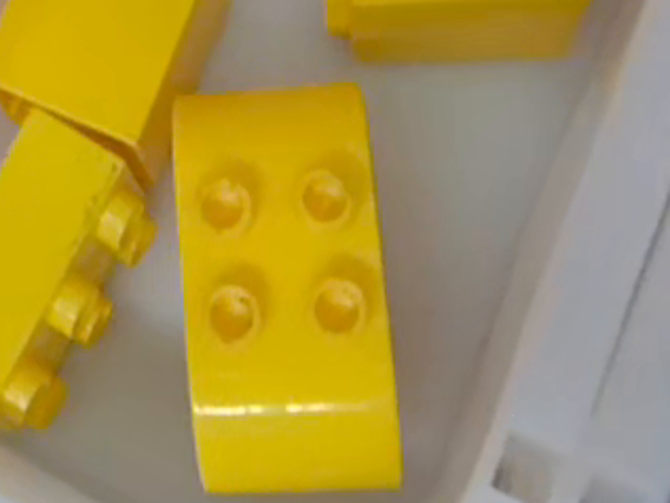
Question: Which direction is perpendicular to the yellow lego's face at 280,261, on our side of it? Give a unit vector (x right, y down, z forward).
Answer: (-0.01, -0.22, -0.97)

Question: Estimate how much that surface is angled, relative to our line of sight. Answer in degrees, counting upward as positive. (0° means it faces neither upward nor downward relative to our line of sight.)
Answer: 13

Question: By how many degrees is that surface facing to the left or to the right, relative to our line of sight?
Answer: Left by 2 degrees

